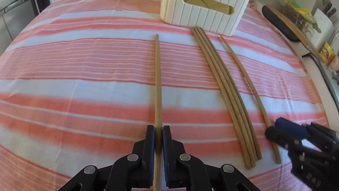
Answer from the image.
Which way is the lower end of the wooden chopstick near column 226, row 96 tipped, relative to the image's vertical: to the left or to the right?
Right
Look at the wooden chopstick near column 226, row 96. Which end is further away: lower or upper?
Upper
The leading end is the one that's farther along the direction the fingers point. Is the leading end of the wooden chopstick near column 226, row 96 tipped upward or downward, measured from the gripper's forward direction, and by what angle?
43 deg up
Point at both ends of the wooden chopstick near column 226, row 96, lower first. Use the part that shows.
column 248, row 168 and column 192, row 28
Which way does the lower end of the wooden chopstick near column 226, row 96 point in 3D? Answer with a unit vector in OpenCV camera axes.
x=0.17, y=0.85, z=-0.51
